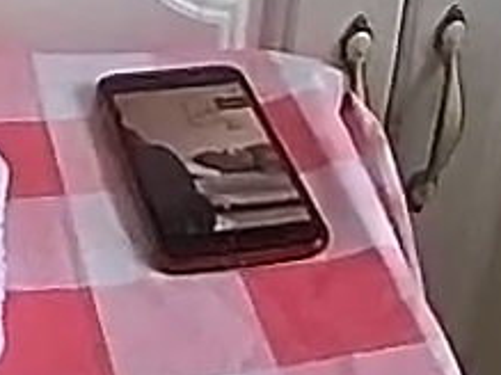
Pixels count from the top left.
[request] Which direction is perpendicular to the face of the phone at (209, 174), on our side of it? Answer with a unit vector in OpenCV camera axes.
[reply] [0.09, -0.79, -0.61]
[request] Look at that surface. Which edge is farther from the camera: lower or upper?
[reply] the upper edge
